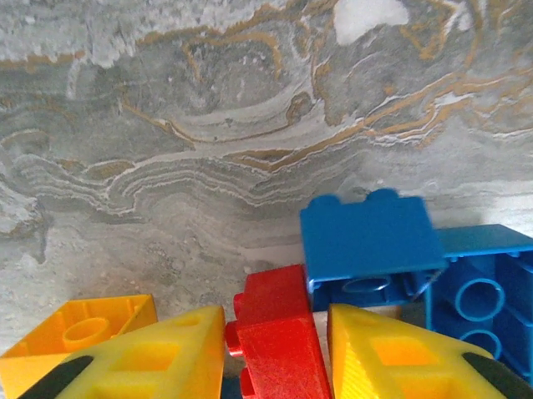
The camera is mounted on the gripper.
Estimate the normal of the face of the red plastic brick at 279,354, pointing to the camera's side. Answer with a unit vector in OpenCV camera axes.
(-0.12, 0.28, -0.95)
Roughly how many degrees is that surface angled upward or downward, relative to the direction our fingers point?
10° up.
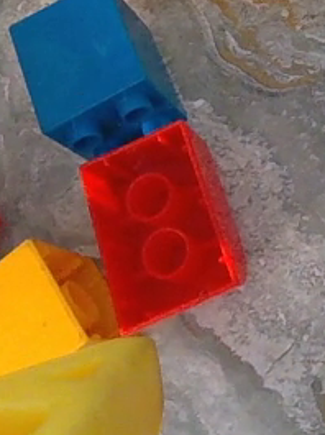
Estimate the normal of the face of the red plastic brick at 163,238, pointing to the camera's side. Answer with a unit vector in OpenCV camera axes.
(-0.36, -0.27, -0.89)
